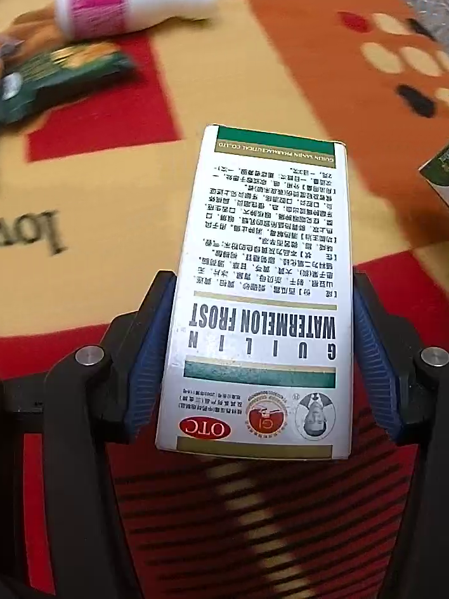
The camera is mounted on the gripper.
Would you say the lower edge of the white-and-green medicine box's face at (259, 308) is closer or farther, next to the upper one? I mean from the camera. Closer
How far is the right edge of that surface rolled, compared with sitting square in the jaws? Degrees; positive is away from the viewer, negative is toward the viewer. 7
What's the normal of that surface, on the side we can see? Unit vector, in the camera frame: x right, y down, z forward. (0.06, -0.21, -0.98)
